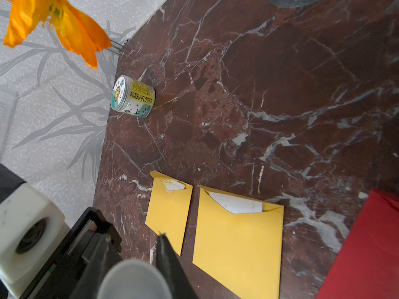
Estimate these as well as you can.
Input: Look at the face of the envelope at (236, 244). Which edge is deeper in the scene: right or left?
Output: Left.
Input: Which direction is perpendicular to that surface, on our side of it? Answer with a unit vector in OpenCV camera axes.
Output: (-0.65, -0.14, -0.75)
